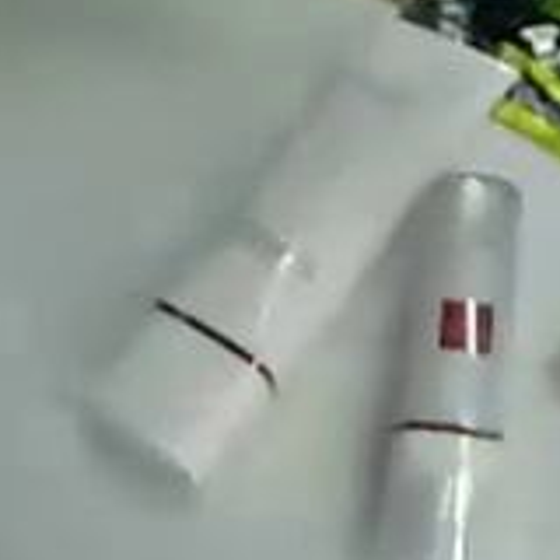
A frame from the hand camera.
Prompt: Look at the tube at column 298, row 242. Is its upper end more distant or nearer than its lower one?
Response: More distant

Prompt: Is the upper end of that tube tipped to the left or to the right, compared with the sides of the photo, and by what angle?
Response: 37° to the right

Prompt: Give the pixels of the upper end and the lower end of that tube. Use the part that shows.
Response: column 455, row 27 and column 137, row 452

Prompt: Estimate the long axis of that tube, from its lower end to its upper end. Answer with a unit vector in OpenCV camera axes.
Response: x=0.53, y=-0.72, z=0.45

